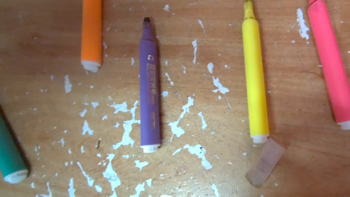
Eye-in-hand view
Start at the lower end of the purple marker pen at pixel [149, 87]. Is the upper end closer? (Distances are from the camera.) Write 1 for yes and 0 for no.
0

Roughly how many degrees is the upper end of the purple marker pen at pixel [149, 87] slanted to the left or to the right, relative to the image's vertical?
1° to the left

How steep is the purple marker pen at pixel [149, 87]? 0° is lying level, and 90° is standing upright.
1°

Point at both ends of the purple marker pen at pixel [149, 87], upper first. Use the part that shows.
[148, 17] and [150, 152]

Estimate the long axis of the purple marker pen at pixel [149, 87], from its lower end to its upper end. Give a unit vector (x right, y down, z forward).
x=-0.03, y=-0.97, z=0.23

